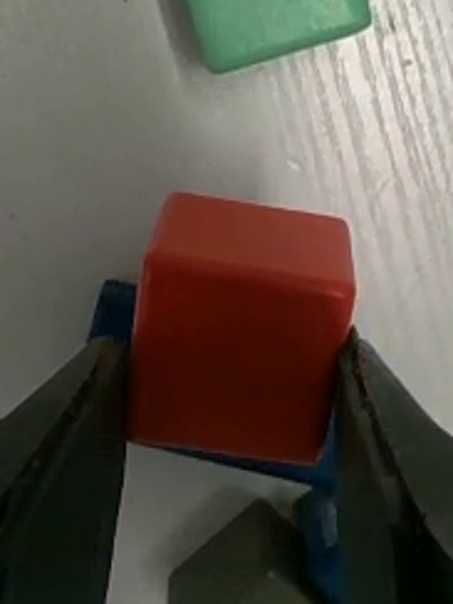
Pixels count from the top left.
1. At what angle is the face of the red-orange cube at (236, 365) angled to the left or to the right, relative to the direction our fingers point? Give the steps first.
Normal (right, down, forward): x=-0.10, y=0.37, z=-0.92
Fingers: x=0.04, y=-0.81, z=0.59
Result: 3° left
